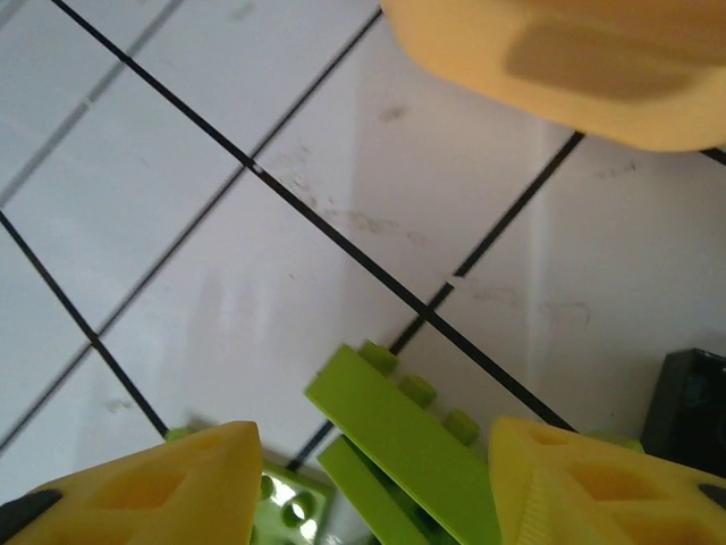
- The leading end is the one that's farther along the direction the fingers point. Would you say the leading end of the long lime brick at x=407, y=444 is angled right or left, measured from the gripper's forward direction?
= Left
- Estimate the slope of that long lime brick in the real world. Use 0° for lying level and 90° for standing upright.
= 1 degree
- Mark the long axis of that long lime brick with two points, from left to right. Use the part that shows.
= x=326, y=363 and x=503, y=537
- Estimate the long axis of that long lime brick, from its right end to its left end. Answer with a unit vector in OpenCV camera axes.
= (-0.71, -0.60, 0.36)
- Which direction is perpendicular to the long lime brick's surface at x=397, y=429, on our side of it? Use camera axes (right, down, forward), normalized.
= (-0.14, -0.42, -0.90)
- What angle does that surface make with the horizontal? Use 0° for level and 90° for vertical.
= 12 degrees
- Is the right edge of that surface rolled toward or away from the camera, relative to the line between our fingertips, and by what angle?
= 7 degrees toward the camera
